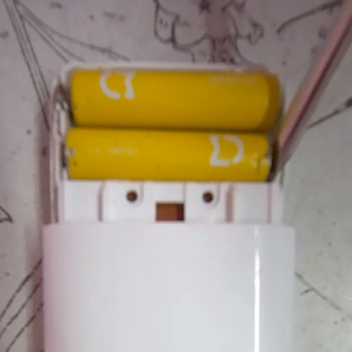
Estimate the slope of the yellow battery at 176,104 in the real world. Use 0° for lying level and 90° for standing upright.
3°

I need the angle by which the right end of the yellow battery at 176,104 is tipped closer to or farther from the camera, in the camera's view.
farther by 1°

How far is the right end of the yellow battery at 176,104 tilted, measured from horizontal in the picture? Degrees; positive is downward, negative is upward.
6

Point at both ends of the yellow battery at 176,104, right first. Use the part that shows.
280,115 and 71,93

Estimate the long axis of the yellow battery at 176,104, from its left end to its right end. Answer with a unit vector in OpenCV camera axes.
x=1.00, y=0.08, z=0.03

